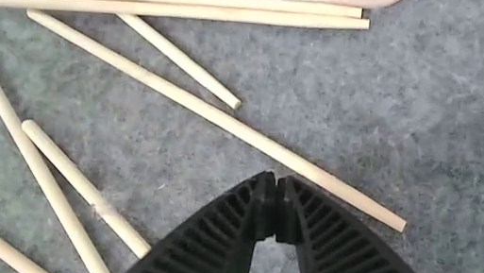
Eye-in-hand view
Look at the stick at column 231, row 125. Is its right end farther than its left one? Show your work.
Ends: right column 404, row 225; left column 29, row 9
Axis, left to right (right, down, forward): [0.79, 0.47, -0.39]
Result: Nope
